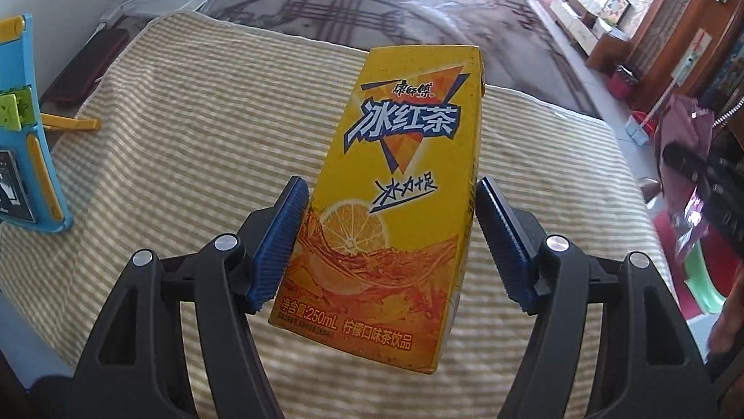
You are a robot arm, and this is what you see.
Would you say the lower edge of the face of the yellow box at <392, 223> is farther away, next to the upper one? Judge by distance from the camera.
no
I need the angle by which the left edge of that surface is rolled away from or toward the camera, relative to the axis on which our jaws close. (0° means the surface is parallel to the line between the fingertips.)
away by 13°
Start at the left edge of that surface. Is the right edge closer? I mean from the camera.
yes
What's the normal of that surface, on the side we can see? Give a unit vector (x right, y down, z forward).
[-0.26, -0.34, -0.90]
